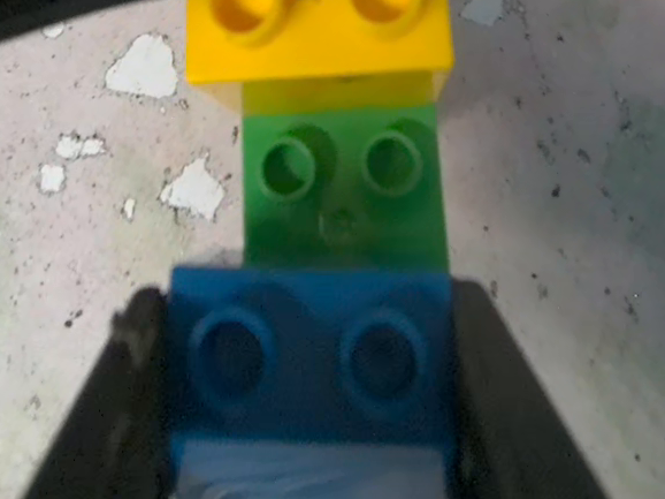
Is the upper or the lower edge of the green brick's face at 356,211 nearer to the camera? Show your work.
Normal (right, down, forward): [0.02, 0.22, -0.97]
Result: the upper edge
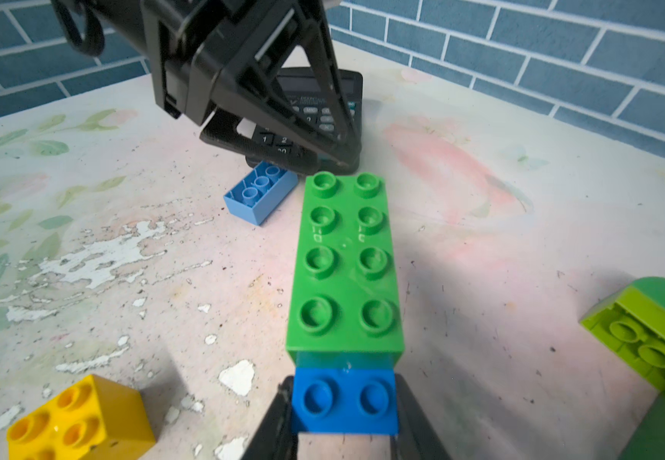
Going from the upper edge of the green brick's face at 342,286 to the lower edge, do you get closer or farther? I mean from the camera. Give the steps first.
Normal (right, down, forward): [-0.05, -0.59, -0.81]
Result: closer
